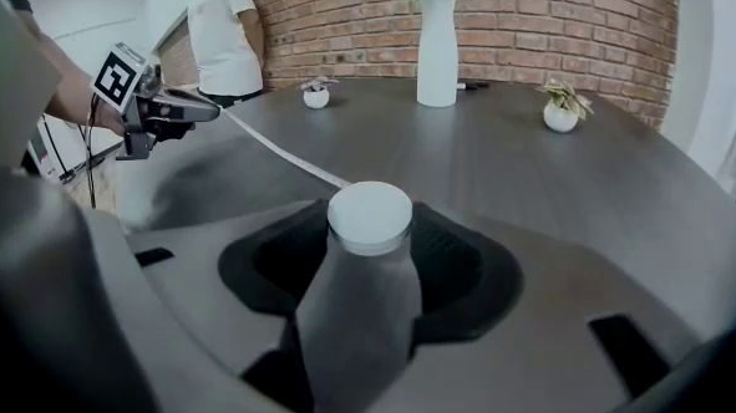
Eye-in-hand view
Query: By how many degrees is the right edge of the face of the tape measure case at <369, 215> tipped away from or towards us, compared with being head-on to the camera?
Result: 2 deg towards
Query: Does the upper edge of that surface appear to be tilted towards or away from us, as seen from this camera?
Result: away
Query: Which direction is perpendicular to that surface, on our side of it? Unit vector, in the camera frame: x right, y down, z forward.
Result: [-0.04, -0.37, -0.93]
